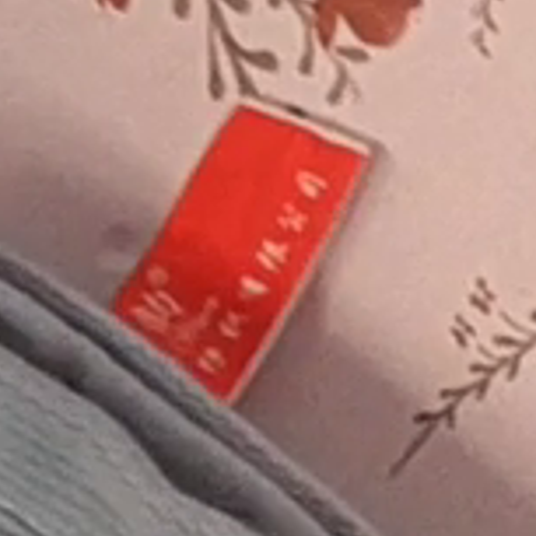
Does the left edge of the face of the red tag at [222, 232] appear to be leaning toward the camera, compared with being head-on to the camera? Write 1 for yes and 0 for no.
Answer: 0
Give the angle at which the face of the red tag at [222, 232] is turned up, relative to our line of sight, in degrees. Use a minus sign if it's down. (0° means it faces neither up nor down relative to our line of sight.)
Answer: 25
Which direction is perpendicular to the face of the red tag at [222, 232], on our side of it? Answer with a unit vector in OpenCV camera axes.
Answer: [-0.25, -0.39, -0.89]
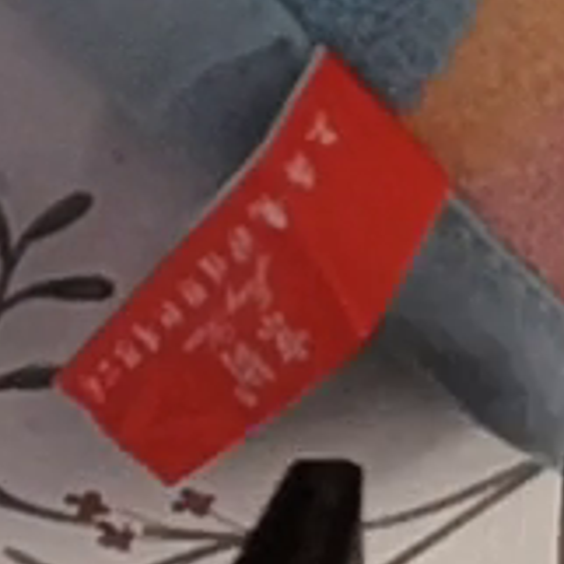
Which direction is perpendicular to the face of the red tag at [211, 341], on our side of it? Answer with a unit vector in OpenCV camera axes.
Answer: [-0.43, 0.47, -0.77]
